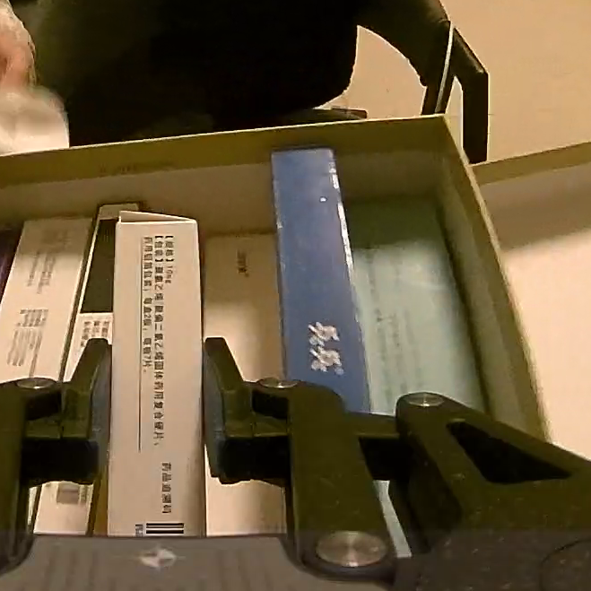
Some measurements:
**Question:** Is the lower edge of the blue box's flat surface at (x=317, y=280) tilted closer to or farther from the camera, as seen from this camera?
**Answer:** closer

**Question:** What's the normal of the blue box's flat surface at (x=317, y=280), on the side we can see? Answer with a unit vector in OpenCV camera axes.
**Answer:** [-0.12, -0.61, -0.79]

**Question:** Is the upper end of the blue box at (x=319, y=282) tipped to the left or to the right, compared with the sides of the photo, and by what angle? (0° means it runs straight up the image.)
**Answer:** left by 6 degrees

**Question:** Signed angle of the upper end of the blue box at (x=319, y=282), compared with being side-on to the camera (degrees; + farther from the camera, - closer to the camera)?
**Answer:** 41

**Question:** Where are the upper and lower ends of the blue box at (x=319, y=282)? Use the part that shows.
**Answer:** (x=301, y=147) and (x=332, y=417)

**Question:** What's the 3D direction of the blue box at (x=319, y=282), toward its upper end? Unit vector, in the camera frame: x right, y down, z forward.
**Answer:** [-0.07, -0.79, 0.62]

